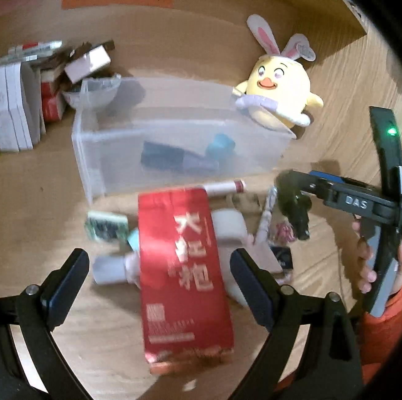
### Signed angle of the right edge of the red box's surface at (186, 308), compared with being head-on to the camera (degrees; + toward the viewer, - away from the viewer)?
-4

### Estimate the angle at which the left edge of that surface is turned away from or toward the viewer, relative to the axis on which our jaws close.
Away from the viewer by 4°.

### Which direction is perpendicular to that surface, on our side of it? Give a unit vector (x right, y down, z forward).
(0.11, -0.63, -0.77)

